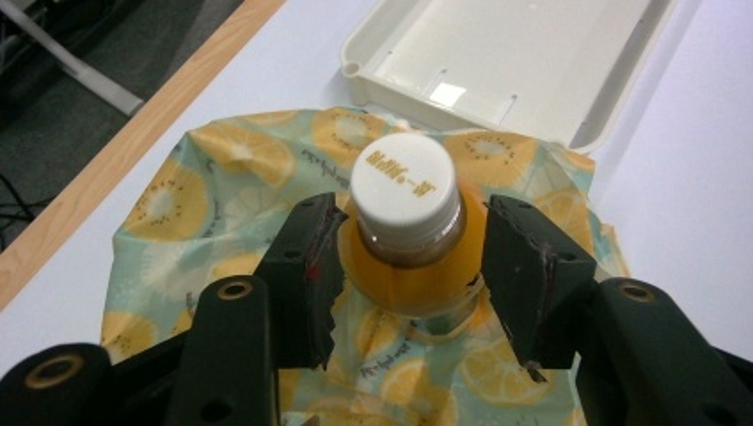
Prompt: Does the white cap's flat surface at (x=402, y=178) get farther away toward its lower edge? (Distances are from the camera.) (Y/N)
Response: N

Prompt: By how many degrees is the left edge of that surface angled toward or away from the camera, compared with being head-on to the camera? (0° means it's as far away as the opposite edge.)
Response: 7 degrees away from the camera.

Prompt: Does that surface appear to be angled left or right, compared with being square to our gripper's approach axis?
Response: Left.

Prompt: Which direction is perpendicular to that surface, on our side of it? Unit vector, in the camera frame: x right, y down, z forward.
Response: x=-0.16, y=-0.37, z=-0.91

